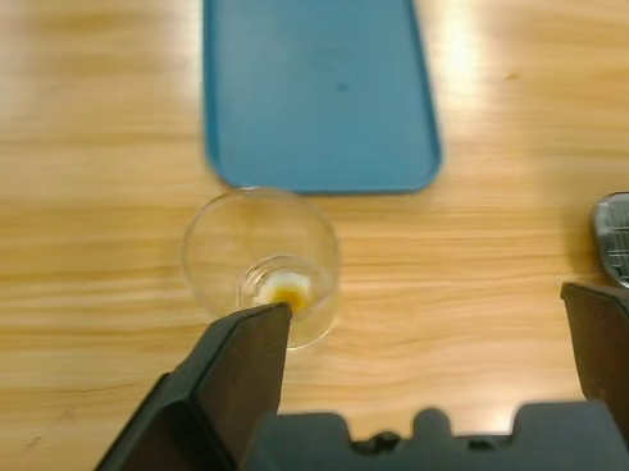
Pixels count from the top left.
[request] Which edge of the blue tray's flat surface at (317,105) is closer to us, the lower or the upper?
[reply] lower
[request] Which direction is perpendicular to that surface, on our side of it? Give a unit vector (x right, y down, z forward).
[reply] [-0.06, -0.44, -0.89]
